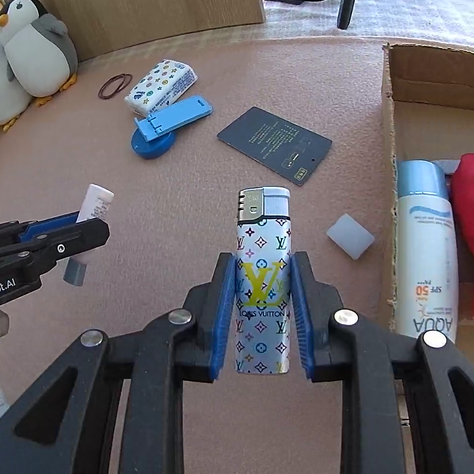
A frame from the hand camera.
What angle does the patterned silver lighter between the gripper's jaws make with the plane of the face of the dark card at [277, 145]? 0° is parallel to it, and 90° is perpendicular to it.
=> 10 degrees
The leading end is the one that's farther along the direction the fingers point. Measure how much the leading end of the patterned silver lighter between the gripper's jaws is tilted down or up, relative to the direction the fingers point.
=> up by 56 degrees
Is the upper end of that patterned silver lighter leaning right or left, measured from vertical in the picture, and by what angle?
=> right by 1 degree
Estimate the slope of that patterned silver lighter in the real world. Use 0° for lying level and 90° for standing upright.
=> 10 degrees
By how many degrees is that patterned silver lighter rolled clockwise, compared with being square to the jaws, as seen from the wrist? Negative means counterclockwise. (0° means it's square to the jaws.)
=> 1
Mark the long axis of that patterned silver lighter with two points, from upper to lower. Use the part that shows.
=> [265, 187] and [263, 374]
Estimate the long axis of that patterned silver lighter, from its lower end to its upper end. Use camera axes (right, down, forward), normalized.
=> x=0.03, y=-0.99, z=0.15
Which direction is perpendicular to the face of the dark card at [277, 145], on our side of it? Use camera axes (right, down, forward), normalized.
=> x=-0.30, y=-0.32, z=-0.90
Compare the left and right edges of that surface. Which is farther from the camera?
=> the left edge
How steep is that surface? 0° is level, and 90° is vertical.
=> 1 degree
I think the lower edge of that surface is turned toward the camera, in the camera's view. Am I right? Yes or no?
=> yes
